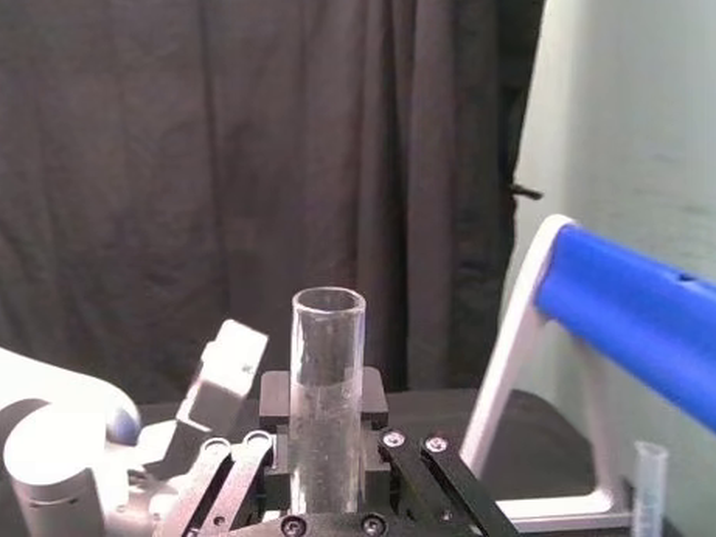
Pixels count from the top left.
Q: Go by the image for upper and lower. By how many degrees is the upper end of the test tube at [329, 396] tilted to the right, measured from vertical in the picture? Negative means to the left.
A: 3
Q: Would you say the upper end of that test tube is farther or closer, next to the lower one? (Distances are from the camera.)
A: Closer
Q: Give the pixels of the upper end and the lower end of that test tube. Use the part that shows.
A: [334, 288] and [324, 515]
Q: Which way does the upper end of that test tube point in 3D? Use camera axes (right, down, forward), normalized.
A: (0.05, -0.98, -0.18)
